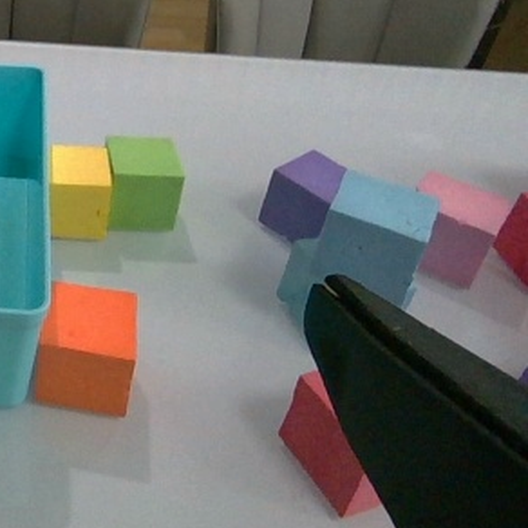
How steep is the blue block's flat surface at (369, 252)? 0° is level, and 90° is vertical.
89°.
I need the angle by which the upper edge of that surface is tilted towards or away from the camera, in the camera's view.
Towards by 33°.
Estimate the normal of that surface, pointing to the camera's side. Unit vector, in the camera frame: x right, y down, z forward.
(-0.27, 0.54, -0.80)
